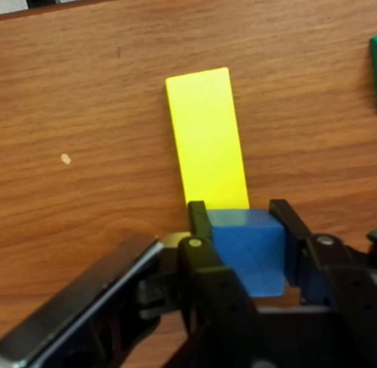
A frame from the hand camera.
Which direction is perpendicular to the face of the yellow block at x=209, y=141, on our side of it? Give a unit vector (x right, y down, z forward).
x=0.01, y=0.09, z=-1.00

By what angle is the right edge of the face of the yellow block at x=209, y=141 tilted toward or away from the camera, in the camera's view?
4° away from the camera

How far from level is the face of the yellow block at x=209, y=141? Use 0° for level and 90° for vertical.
1°

